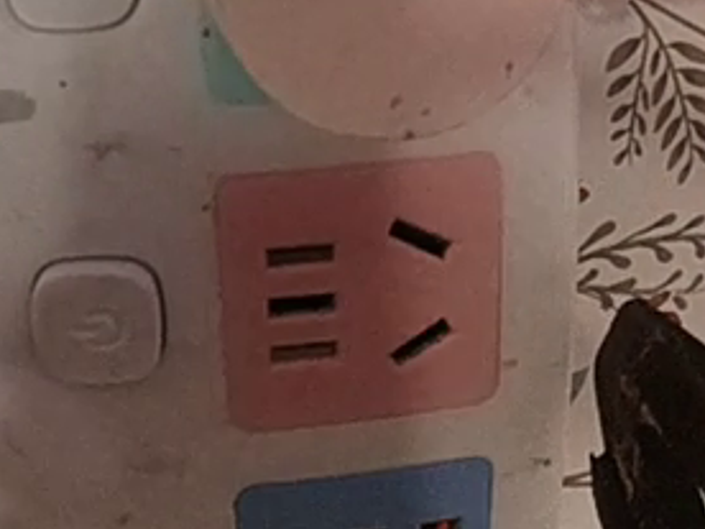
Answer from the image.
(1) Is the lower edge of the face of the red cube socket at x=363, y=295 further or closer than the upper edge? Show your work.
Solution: Normal (right, down, forward): (0.20, 0.33, -0.92)
Result: Further.
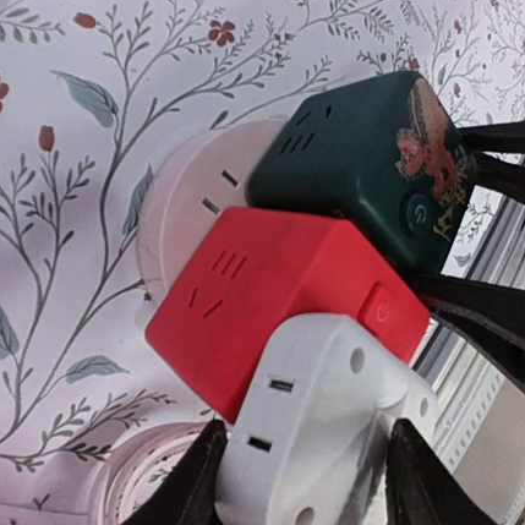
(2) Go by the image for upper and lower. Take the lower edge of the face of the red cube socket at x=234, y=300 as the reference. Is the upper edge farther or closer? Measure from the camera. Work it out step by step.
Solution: Normal (right, down, forward): (-0.64, -0.50, -0.58)
Result: Farther.
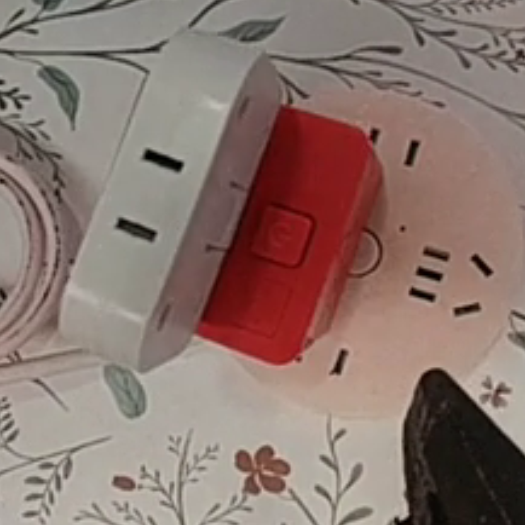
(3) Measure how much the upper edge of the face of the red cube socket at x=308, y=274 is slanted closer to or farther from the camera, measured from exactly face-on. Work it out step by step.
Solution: Normal (right, down, forward): (-0.13, 0.04, -0.99)
Result: Closer to the camera by 3°.
